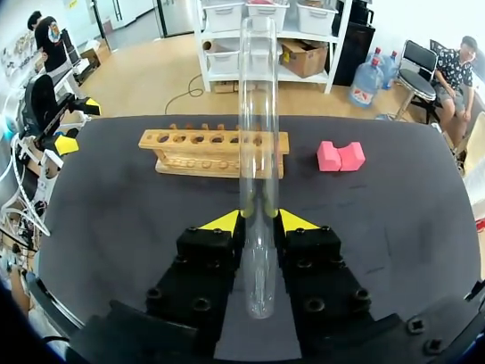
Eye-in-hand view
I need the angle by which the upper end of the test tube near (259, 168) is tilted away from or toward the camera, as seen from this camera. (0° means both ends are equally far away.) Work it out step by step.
Ends: upper (260, 17); lower (260, 318)
Axis, lower to upper (right, down, forward): [0.00, -0.99, -0.15]
Result: Toward the camera by 9°.

